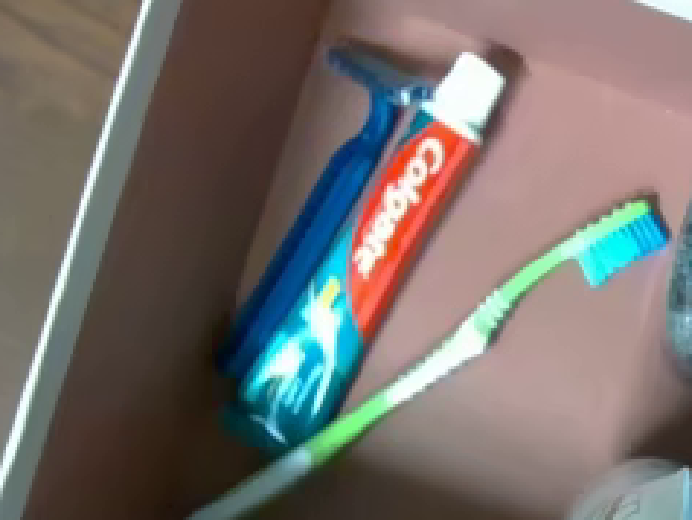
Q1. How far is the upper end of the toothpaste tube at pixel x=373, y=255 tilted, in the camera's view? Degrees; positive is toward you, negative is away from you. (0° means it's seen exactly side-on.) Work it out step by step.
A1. Ends: upper x=488, y=63; lower x=259, y=445
Axis, lower to upper (right, down, forward): x=0.51, y=-0.85, z=-0.14
Result: 7

